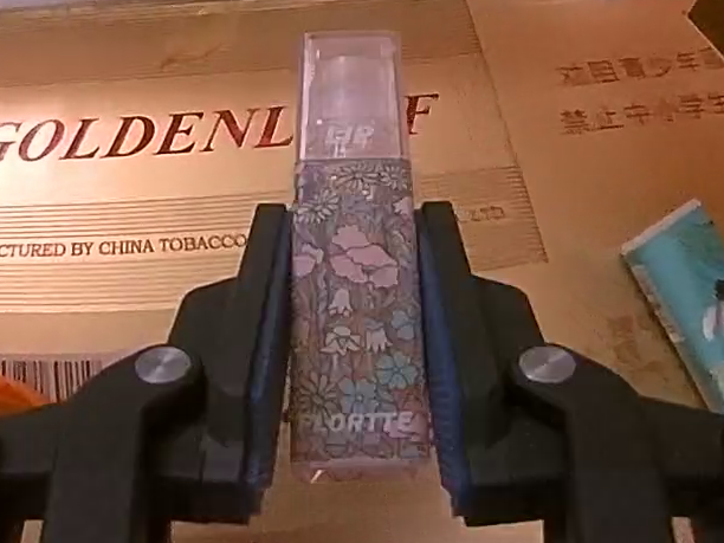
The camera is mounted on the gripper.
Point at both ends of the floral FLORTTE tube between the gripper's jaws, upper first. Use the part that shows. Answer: (350, 32) and (364, 477)
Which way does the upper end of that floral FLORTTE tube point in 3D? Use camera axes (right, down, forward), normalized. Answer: [-0.03, -0.92, 0.38]
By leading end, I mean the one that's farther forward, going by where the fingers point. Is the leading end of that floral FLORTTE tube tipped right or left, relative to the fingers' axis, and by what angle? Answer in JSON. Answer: {"direction": "left", "degrees": 2}
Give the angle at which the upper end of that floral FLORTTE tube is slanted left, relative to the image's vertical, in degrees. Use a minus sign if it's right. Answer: 2
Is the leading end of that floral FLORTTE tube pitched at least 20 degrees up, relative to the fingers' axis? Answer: yes
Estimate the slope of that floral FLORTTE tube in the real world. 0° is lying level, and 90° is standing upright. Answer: 5 degrees
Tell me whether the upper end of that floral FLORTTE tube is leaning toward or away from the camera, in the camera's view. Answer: away
